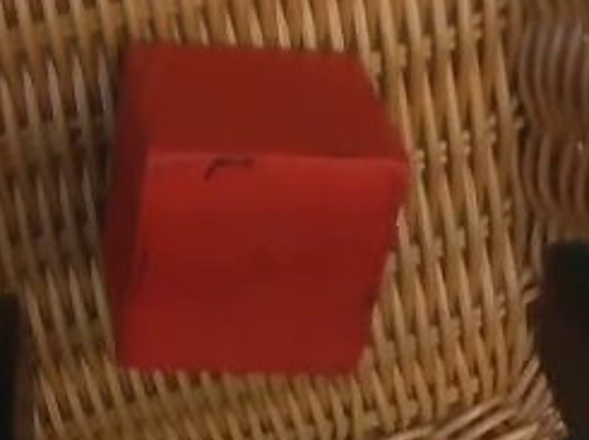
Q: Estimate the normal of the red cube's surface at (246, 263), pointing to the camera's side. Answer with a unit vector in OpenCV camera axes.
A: (0.17, 0.50, -0.85)
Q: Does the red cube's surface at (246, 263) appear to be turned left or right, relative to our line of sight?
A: Right.
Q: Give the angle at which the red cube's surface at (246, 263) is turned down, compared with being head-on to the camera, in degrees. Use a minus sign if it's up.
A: 32
